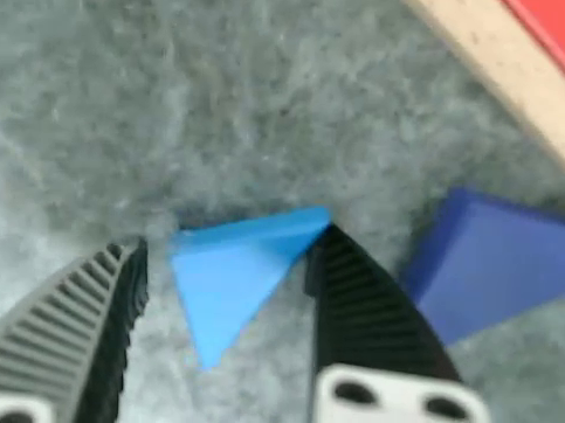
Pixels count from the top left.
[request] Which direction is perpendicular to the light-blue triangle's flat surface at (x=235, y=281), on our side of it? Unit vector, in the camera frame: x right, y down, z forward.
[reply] [0.24, 0.54, -0.81]
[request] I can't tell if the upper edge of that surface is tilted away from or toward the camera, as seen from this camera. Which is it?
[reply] toward the camera
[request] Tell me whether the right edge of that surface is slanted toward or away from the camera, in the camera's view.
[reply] away from the camera
